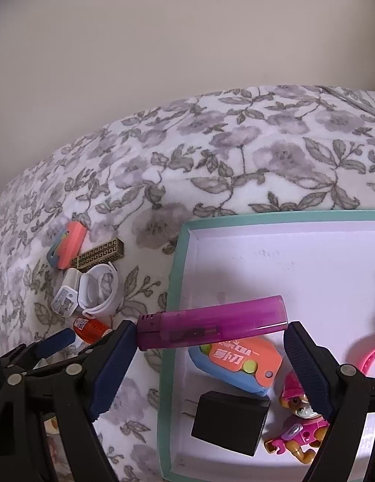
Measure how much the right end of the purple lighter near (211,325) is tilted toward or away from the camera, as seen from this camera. 6° toward the camera
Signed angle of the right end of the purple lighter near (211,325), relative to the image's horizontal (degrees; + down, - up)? -8
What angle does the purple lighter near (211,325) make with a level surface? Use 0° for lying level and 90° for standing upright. 9°
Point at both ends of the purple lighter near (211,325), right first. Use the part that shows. (286,313) and (136,333)
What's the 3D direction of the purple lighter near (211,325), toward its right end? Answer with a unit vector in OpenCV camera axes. x=0.98, y=-0.16, z=-0.14
